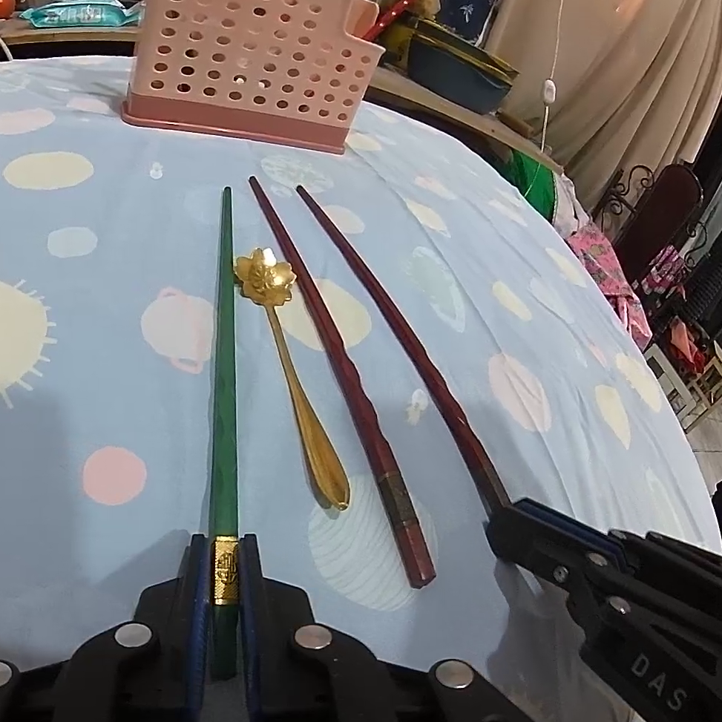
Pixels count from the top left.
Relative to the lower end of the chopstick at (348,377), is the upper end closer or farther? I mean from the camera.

Farther.

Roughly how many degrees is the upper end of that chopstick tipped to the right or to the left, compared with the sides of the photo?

To the left by 23°.

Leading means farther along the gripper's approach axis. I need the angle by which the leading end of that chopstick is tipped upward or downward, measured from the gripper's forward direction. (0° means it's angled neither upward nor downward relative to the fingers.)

Upward by 44°.

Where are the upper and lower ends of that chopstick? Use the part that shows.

(251,177) and (424,586)

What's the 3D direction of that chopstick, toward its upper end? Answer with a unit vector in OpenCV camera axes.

(-0.35, -0.77, 0.53)

